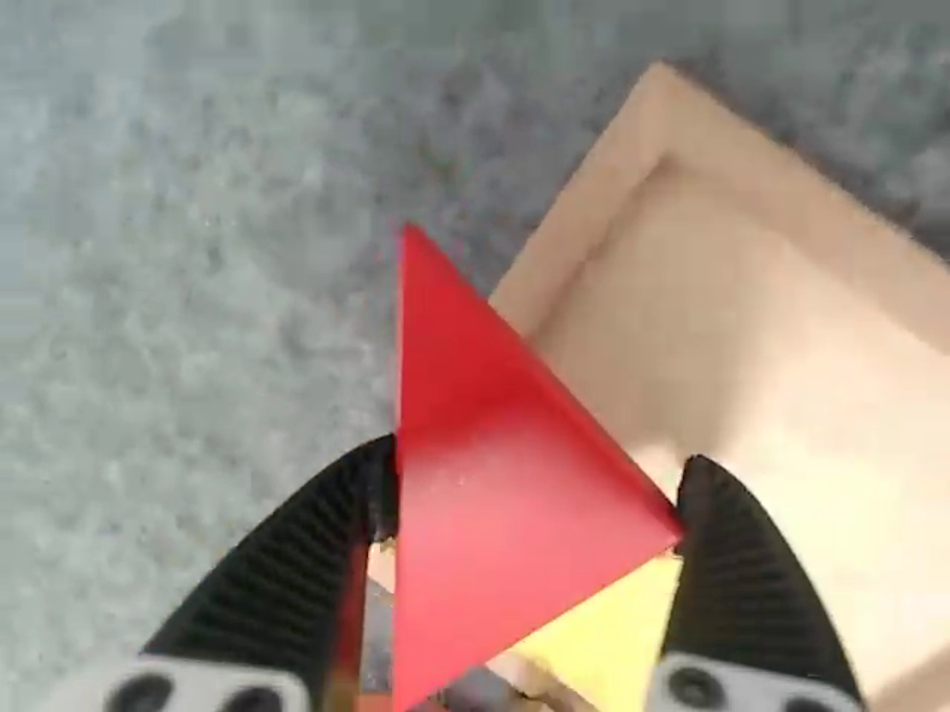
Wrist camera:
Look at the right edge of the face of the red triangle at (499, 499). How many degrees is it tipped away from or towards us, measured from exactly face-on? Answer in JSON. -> {"direction": "towards", "degrees": 6}
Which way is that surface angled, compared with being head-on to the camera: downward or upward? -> Down
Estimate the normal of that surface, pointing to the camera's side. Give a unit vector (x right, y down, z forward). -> x=-0.12, y=0.27, z=-0.96
